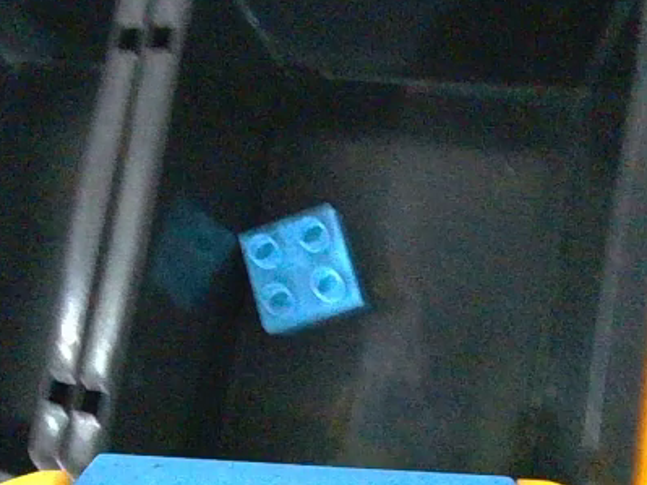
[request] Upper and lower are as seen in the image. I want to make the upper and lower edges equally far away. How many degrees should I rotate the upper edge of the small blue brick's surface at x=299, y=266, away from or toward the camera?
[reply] turn it 5° toward the camera
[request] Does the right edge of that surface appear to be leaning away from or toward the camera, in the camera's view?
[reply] toward the camera
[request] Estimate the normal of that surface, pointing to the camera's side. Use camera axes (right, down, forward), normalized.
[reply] (-0.17, -0.12, -0.98)
